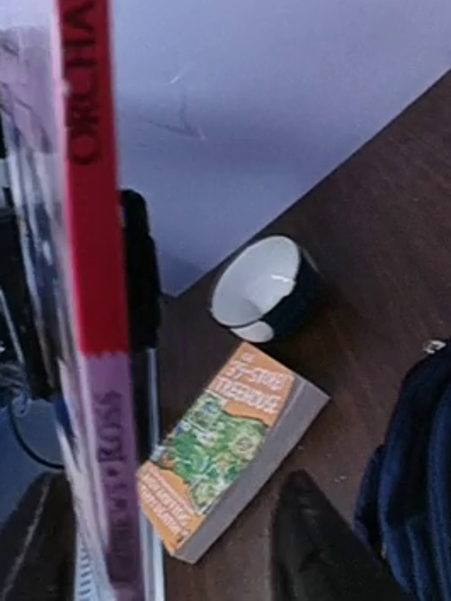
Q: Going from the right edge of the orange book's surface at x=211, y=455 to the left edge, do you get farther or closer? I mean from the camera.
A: Farther
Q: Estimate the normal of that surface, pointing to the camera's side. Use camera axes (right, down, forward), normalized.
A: x=-0.67, y=-0.55, z=-0.50
